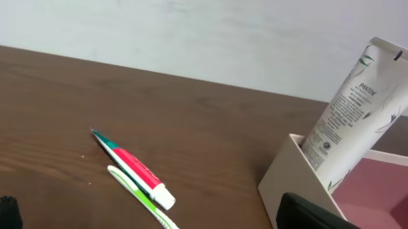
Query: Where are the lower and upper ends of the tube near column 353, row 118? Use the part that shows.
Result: column 316, row 185 and column 397, row 41
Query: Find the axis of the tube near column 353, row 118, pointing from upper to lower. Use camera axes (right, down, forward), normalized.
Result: x=-0.33, y=0.91, z=0.25
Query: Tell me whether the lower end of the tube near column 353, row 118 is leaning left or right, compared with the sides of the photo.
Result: Left.
